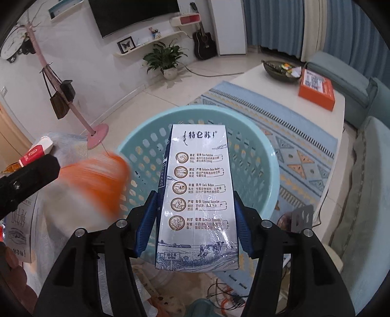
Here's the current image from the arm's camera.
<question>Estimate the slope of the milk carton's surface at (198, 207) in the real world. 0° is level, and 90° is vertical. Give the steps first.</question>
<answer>Normal (right, down, forward): (-0.03, -0.53, -0.85)
Up: (-0.18, -0.54, -0.82)
Result: 9°</answer>
